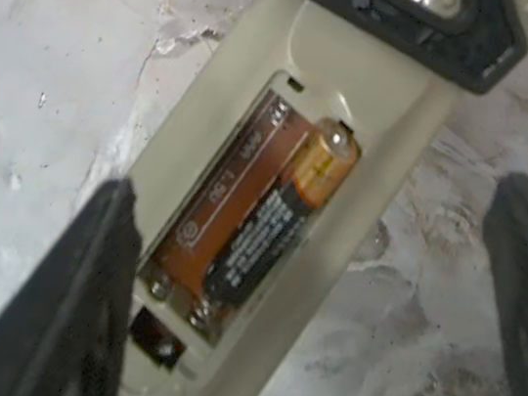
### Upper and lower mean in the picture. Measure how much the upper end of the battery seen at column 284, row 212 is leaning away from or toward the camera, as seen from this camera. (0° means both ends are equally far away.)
23° toward the camera

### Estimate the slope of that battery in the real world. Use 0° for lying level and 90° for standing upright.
35°

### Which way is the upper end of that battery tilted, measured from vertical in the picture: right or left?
Right

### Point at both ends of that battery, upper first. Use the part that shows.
column 348, row 128 and column 211, row 305

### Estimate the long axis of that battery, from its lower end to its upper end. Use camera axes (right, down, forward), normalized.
[0.62, -0.68, -0.39]

